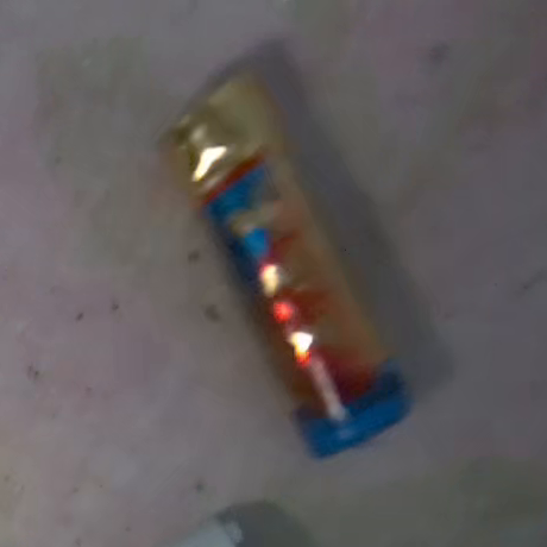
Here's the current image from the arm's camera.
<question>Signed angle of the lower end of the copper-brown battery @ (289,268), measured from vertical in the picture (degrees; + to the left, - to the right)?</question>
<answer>-25</answer>
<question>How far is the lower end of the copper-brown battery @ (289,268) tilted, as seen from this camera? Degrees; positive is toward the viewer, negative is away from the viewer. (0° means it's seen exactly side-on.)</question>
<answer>2</answer>
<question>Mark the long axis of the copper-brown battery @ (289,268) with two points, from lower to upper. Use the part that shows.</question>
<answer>(368,439) and (207,92)</answer>
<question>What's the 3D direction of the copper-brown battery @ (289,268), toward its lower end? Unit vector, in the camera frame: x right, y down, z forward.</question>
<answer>[0.48, 0.87, -0.04]</answer>
